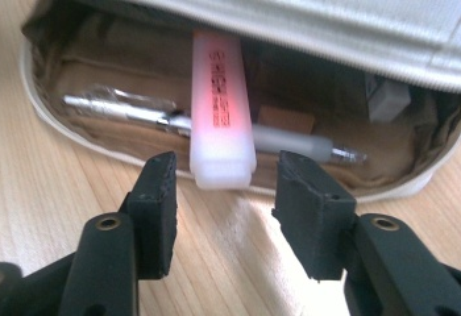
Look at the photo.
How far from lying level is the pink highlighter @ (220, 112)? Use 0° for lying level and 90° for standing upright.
2°.
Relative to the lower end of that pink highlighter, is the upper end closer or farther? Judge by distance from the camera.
Farther.
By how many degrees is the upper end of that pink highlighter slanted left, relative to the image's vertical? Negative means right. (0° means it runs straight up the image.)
3
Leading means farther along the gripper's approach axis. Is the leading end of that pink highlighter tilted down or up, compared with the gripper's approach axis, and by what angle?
Up by 44°.
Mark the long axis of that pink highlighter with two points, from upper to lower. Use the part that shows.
(216, 30) and (225, 188)
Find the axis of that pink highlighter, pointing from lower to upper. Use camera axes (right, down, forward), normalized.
(-0.06, -0.88, 0.47)
